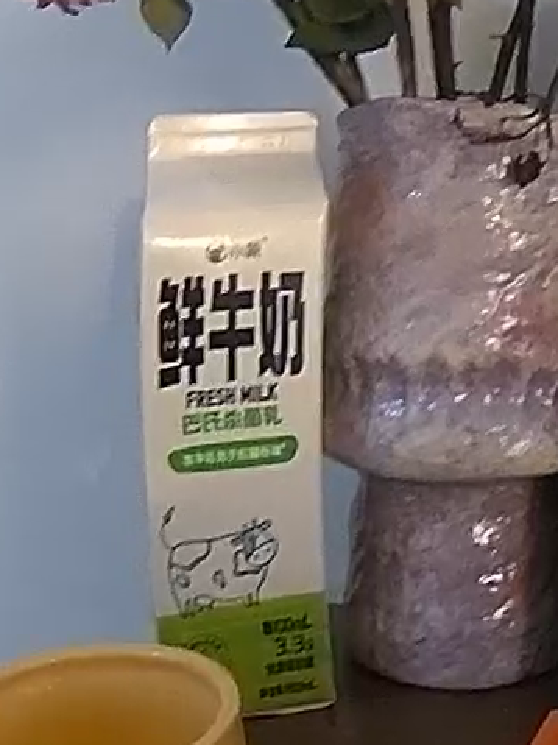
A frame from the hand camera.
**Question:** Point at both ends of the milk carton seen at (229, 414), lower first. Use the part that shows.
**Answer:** (246, 717) and (245, 111)

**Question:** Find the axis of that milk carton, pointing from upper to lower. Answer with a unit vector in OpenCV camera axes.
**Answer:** x=0.01, y=0.99, z=0.10

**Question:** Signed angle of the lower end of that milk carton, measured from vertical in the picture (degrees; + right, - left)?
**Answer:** 0

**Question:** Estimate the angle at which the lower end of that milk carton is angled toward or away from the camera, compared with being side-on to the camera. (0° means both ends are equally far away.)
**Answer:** 8 deg away from the camera

